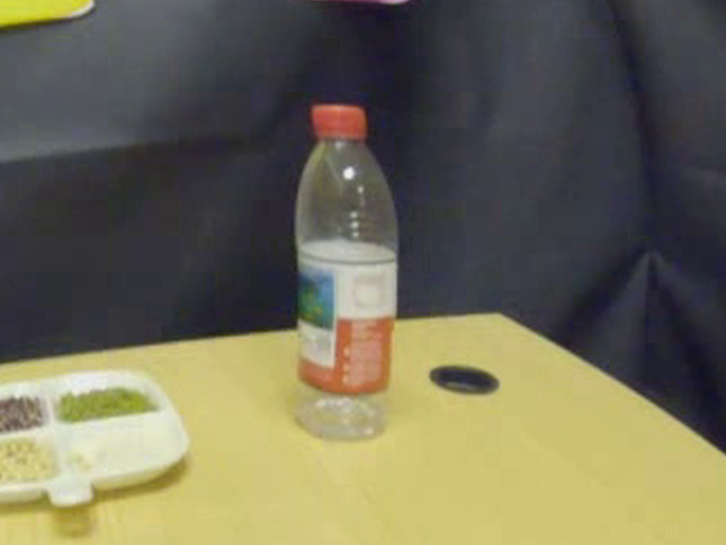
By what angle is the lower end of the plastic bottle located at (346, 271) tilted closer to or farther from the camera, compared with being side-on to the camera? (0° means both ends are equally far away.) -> farther by 8°
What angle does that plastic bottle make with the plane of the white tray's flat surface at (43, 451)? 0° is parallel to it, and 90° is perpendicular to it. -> 84°
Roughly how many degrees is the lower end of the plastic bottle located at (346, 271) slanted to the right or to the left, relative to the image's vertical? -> right by 1°
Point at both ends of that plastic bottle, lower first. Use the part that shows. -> (338, 439) and (334, 105)
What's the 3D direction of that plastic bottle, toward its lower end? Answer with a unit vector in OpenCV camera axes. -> x=-0.04, y=0.99, z=0.13
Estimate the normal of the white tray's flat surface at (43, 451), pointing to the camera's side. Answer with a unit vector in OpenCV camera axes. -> x=0.04, y=-0.97, z=-0.24
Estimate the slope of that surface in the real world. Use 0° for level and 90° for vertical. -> 2°
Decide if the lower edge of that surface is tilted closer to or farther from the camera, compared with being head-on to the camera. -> closer
